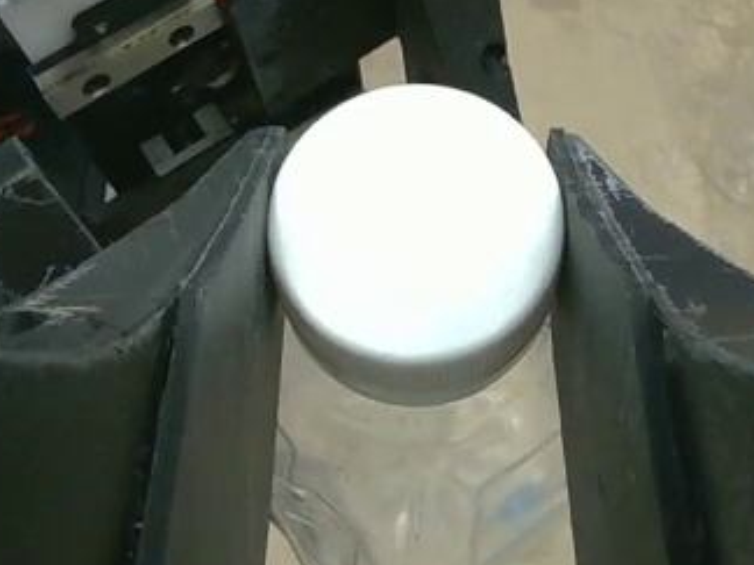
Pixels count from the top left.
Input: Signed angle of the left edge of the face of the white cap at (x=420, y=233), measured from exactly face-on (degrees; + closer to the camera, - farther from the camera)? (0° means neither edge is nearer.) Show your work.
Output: Normal (right, down, forward): [0.00, -0.37, -0.93]
Result: 2
